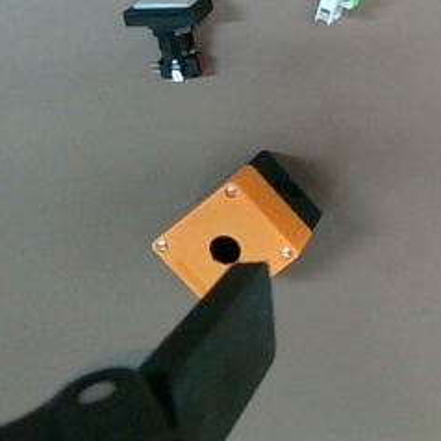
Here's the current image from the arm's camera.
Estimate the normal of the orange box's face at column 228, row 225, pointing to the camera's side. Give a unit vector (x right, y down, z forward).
x=-0.36, y=0.40, z=-0.85

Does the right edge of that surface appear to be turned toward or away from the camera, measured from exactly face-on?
toward

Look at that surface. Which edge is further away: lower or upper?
lower

